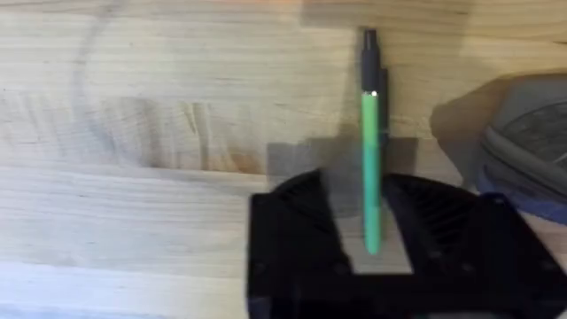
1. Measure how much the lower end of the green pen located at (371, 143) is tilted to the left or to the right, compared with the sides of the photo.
0 deg
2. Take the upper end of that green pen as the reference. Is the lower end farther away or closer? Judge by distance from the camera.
Farther away
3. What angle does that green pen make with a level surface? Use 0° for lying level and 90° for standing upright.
2 deg
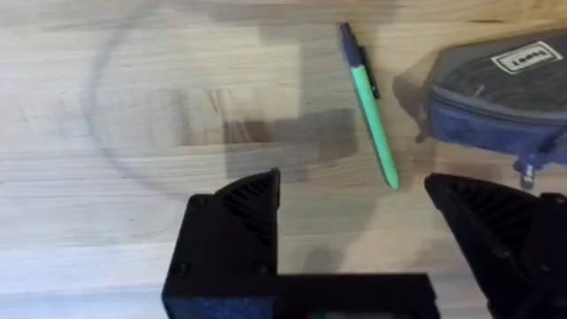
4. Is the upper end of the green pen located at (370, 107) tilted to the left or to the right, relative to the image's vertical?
Left
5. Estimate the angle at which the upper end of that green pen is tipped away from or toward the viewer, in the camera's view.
Toward by 13 deg
